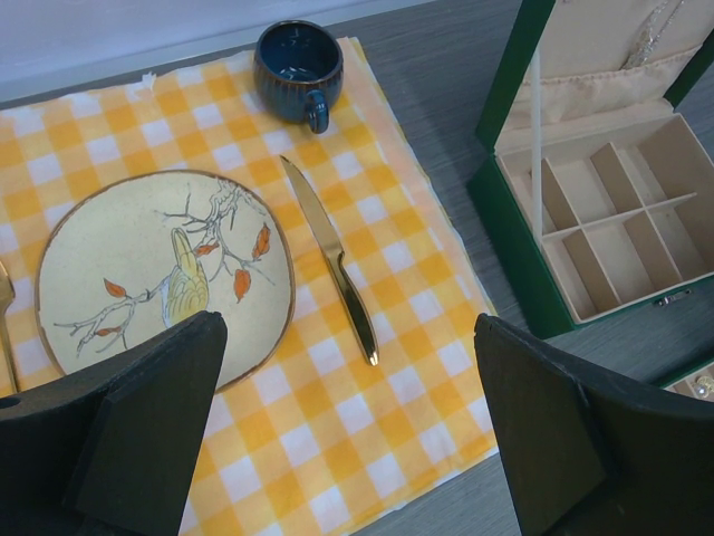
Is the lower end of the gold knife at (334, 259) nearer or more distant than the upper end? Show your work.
Ends: lower (379, 363); upper (288, 152)
Axis, upper to lower (right, down, forward): [0.39, 0.88, -0.25]
Result: Nearer.

